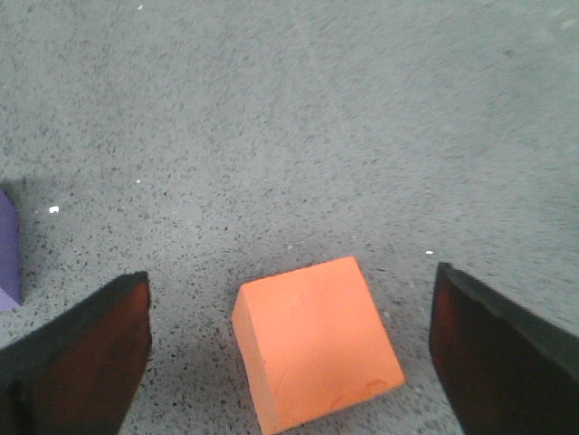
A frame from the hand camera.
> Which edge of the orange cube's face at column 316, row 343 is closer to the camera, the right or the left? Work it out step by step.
Normal (right, down, forward): (0.18, -0.49, -0.85)
Result: Left
